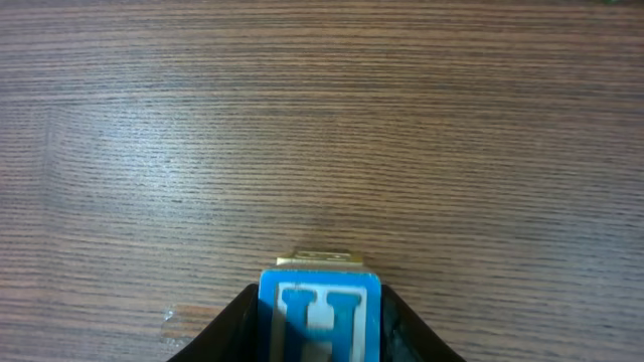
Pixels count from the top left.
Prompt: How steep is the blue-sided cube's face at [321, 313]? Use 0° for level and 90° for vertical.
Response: 3°.

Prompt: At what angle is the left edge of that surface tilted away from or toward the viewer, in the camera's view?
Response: Away from the viewer by 3°.

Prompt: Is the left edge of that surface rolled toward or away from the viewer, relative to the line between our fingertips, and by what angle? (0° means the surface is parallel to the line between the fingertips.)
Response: Away from the viewer by 3°.

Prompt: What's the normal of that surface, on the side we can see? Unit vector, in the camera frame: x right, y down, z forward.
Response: [-0.05, -0.12, -0.99]

